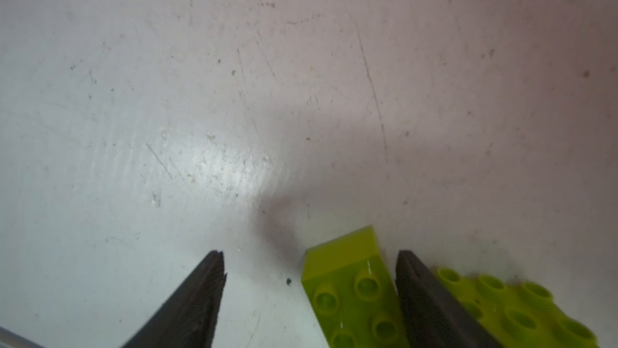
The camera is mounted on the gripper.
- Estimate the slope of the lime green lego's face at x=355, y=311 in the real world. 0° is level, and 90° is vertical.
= 8 degrees
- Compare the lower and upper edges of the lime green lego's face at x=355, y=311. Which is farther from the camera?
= the lower edge
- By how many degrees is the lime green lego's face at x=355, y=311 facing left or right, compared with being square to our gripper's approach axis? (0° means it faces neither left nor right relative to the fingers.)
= left by 9 degrees
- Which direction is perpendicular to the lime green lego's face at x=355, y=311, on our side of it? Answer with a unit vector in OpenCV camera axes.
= (-0.12, 0.17, -0.98)
